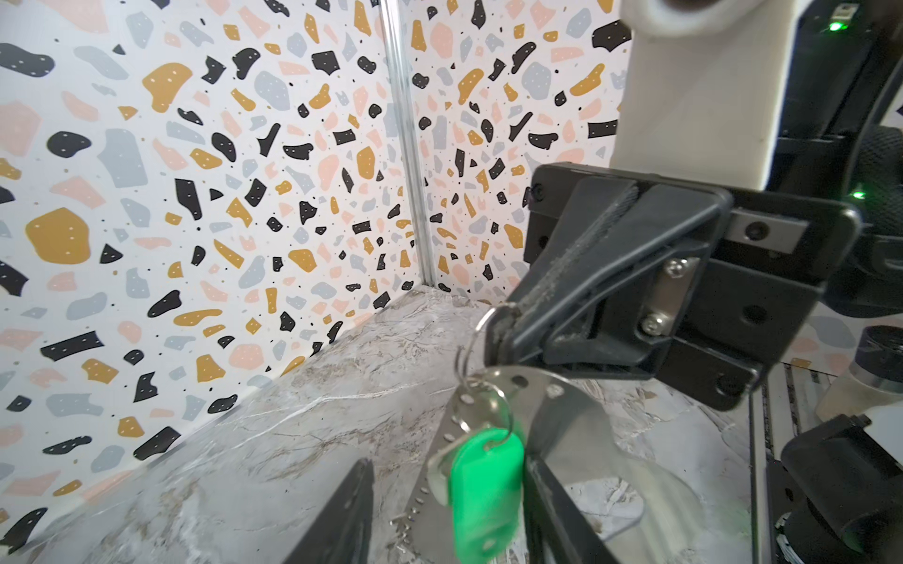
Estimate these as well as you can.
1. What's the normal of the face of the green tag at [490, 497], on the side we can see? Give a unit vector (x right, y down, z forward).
(0.26, 0.20, -0.95)
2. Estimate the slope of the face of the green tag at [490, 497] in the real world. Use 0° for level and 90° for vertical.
77°
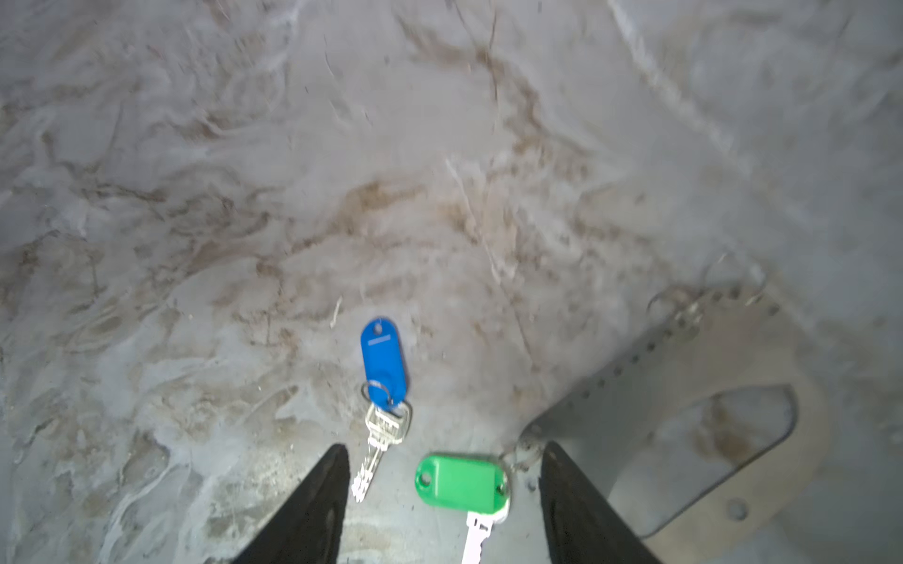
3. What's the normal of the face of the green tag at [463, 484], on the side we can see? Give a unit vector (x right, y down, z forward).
(-0.19, -0.23, -0.95)
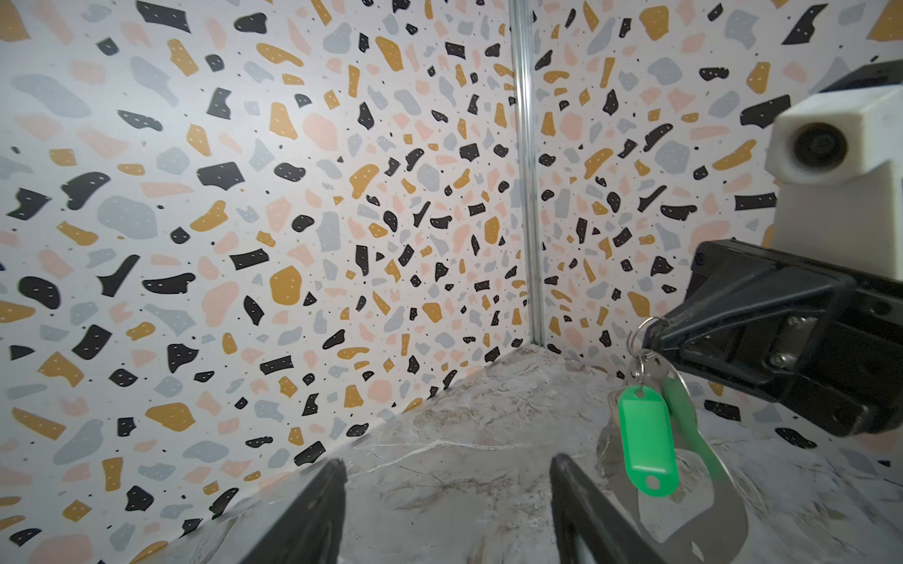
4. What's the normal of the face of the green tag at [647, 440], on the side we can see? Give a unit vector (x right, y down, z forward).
(-0.29, -0.55, -0.78)
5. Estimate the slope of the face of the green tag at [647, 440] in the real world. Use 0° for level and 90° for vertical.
39°
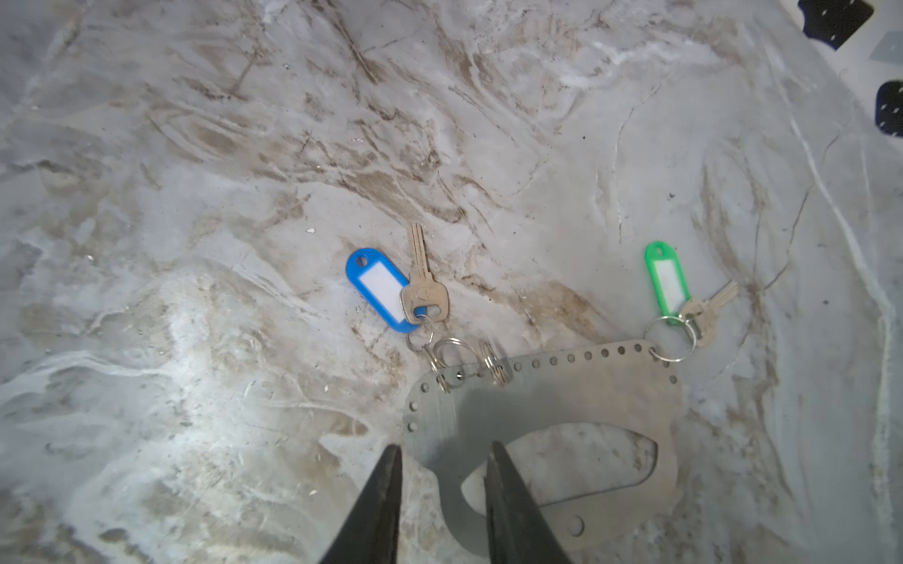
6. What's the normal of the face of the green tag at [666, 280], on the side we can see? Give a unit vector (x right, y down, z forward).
(0.18, -0.24, -0.96)
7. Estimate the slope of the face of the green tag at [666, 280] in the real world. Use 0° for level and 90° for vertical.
2°
